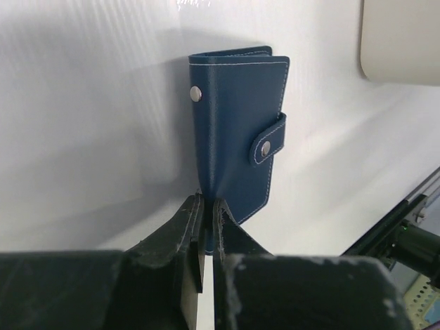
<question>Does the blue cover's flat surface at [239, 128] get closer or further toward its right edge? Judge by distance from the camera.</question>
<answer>Further.</answer>
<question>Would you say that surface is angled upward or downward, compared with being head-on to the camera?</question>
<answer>Down.</answer>
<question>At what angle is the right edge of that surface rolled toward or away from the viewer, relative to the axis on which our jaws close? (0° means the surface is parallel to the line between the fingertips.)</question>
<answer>47 deg away.</answer>
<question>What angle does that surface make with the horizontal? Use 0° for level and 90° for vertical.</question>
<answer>12 deg.</answer>
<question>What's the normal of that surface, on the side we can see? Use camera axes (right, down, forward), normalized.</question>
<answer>[0.73, 0.31, -0.61]</answer>
